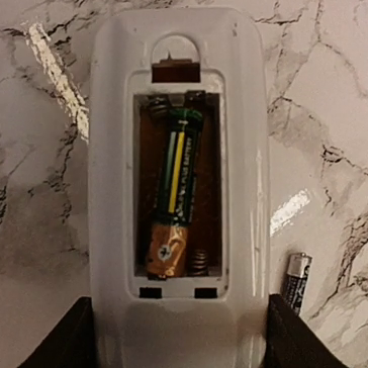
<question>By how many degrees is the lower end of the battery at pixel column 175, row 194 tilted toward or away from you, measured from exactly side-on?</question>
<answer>0 deg</answer>
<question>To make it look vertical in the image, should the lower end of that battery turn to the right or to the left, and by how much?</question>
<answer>Turn it right by 8 deg</answer>
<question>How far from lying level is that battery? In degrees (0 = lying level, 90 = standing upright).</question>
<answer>1 deg</answer>
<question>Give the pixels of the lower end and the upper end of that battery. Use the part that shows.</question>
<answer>column 164, row 279 and column 187, row 108</answer>
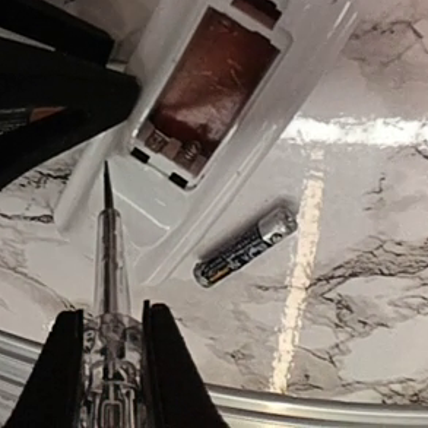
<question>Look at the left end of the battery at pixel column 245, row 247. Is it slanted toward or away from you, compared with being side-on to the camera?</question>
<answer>Away</answer>
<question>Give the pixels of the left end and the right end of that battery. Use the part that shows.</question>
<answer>column 196, row 279 and column 293, row 214</answer>
